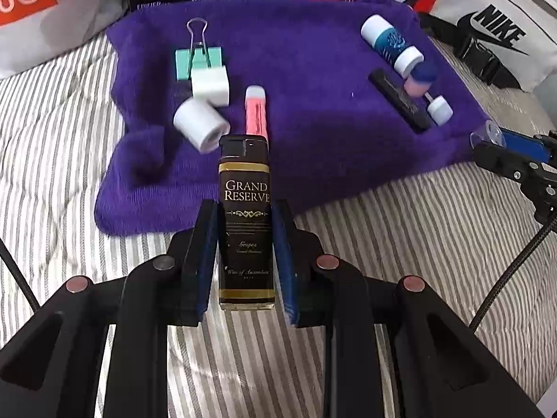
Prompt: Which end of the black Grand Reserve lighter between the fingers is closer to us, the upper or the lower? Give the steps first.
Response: Ends: upper (243, 135); lower (248, 309)
Axis, lower to upper (right, down, forward): x=-0.07, y=-0.97, z=0.22
Result: Lower.

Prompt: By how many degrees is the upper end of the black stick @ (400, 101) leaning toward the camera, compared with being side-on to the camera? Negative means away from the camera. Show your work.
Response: Ends: upper (371, 72); lower (427, 130)
Axis, lower to upper (right, down, forward): x=-0.55, y=-0.81, z=0.18
Result: -11

